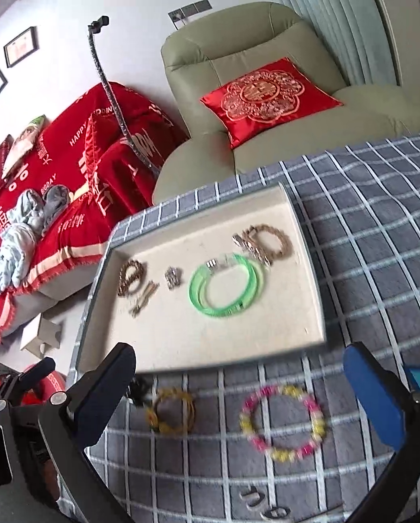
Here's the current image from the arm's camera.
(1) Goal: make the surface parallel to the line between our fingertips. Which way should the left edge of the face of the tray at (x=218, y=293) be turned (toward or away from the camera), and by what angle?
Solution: turn it 21 deg toward the camera
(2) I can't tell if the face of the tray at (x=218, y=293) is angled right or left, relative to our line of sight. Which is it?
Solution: left
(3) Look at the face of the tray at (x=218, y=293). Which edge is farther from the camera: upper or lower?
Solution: upper
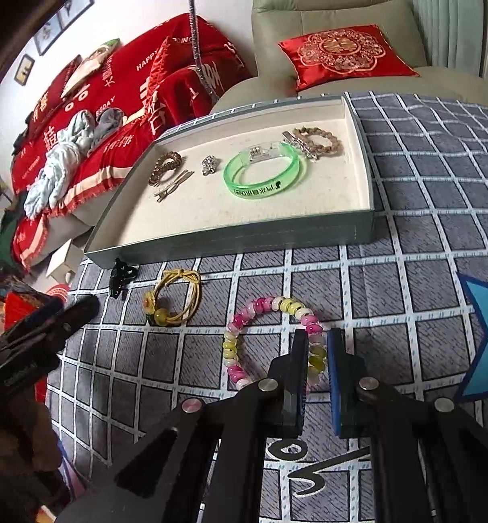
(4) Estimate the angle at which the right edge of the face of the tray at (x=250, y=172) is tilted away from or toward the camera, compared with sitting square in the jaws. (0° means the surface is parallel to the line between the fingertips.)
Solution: 7 deg toward
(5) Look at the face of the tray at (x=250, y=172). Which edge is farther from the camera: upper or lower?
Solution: upper
